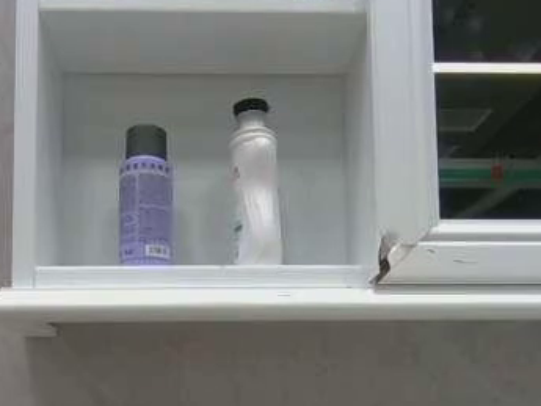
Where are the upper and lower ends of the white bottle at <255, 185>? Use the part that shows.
<248, 99> and <261, 265>
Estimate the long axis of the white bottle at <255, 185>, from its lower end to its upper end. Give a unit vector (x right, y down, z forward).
(-0.08, -0.93, 0.36)
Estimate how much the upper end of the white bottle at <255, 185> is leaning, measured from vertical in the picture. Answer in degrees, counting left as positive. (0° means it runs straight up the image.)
4
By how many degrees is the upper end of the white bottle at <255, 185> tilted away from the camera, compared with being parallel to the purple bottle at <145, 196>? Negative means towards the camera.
-1
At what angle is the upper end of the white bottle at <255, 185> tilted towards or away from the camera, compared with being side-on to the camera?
away by 23 degrees
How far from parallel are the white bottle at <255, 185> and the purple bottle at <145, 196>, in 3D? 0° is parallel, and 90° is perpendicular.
4 degrees
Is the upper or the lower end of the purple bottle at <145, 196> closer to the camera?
lower
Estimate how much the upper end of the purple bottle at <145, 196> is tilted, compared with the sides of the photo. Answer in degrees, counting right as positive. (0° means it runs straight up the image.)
1
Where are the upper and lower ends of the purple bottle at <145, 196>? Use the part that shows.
<146, 125> and <144, 264>
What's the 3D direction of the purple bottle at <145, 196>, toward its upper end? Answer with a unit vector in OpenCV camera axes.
(-0.02, -0.93, 0.38)
